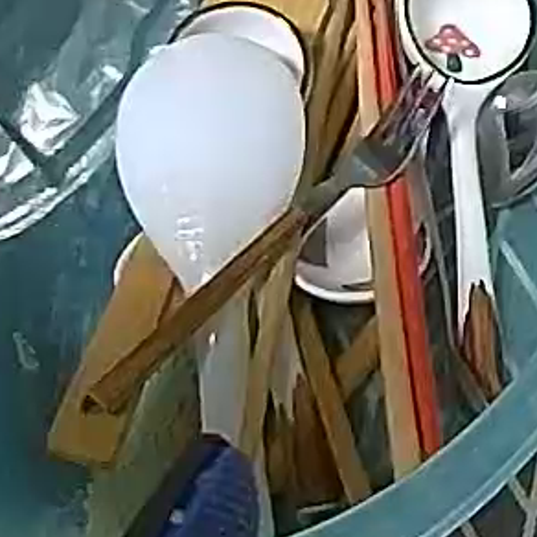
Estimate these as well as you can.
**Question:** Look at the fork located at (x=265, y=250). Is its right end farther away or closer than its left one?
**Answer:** Farther away.

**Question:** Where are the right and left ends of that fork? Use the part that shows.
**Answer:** (x=449, y=94) and (x=86, y=409)

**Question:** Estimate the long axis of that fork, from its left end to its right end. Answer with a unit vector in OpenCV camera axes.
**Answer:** [0.71, -0.62, 0.34]

